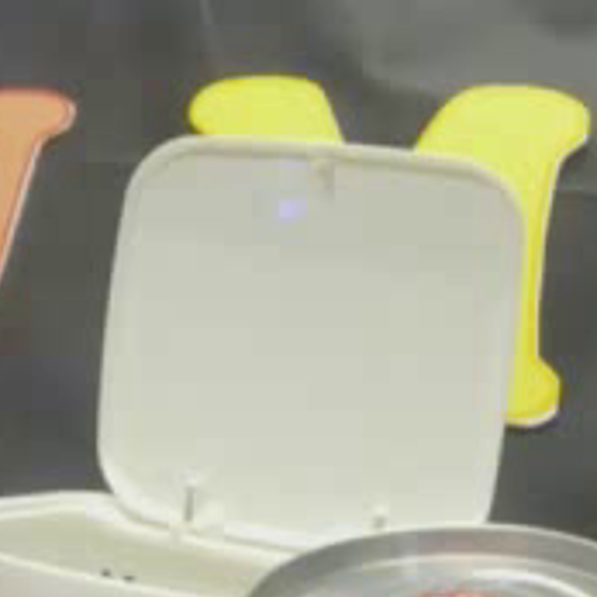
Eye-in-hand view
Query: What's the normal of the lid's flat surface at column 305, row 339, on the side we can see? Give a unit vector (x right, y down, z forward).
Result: x=-0.28, y=0.02, z=-0.96
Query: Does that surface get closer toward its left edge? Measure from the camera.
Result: Nope.
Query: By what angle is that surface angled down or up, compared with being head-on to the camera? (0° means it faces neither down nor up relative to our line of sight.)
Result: Down by 4 deg.
